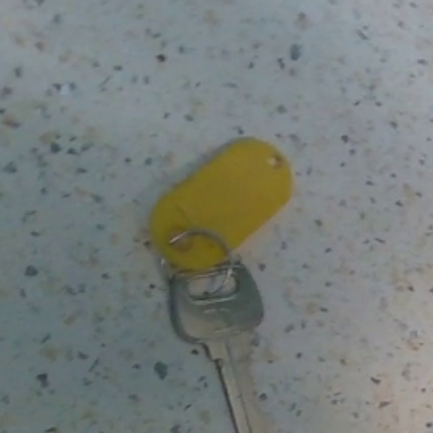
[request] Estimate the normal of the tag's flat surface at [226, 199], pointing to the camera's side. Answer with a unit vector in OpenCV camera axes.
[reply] x=0.38, y=-0.33, z=-0.86
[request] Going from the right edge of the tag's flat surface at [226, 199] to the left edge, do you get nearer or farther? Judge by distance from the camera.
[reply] Nearer.
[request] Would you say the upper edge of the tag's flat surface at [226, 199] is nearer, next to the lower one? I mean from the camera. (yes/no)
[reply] No.
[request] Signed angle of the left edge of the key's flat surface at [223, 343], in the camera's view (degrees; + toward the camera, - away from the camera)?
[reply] 17
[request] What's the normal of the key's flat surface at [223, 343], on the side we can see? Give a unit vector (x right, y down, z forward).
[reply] x=0.29, y=-0.28, z=-0.92
